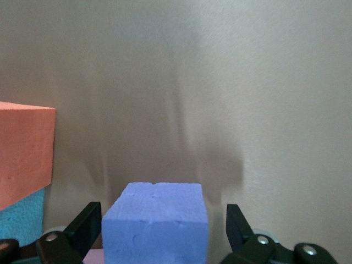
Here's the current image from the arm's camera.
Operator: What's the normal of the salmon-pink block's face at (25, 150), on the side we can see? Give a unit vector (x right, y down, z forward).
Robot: [0.99, 0.11, -0.01]
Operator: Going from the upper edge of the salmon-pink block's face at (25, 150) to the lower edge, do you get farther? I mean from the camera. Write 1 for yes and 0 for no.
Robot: 1
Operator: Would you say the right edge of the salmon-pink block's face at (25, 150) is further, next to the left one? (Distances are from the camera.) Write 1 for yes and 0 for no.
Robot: 1
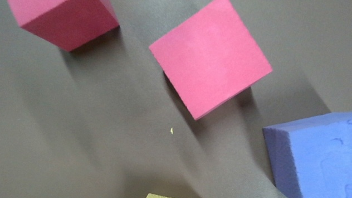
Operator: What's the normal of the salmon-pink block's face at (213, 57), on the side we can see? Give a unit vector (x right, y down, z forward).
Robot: [-0.09, -0.08, -0.99]
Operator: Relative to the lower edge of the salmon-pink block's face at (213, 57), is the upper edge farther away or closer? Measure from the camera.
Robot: farther away
